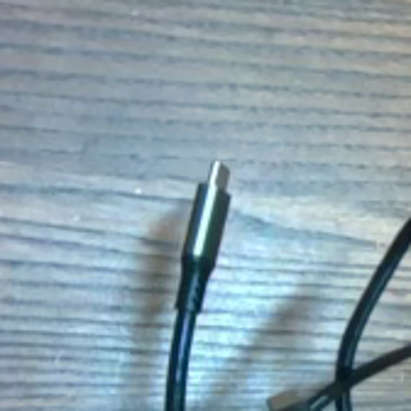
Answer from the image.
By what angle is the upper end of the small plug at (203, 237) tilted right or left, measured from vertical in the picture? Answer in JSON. {"direction": "right", "degrees": 13}
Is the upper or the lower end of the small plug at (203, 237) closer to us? Lower
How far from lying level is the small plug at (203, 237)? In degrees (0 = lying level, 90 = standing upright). 0°
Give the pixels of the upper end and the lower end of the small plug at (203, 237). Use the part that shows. (221, 162) and (186, 310)
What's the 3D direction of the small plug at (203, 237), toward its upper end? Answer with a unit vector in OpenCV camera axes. x=0.24, y=-0.93, z=0.29
